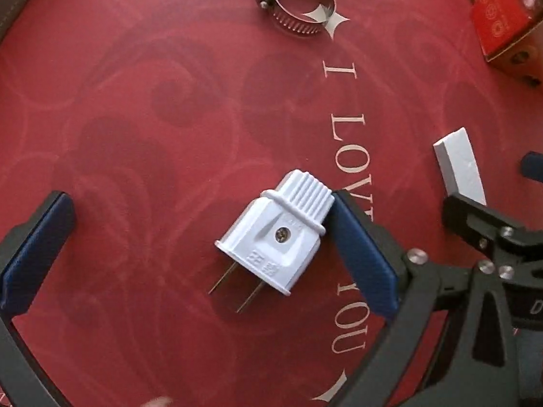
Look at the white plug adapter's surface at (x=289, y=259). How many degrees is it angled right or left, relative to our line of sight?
Right by 23°
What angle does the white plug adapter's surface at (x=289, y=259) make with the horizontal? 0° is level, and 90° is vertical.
5°
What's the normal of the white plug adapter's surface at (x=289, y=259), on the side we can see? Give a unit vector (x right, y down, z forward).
[0.33, -0.04, -0.94]
